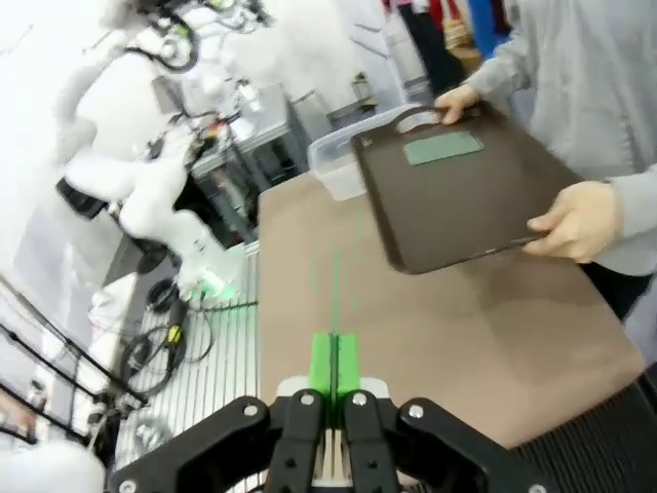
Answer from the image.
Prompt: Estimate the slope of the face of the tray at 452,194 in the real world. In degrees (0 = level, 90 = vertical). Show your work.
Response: Normal (right, down, forward): (-0.29, -0.69, -0.66)
Up: (-0.37, -0.69, -0.62)
Result: 5 deg

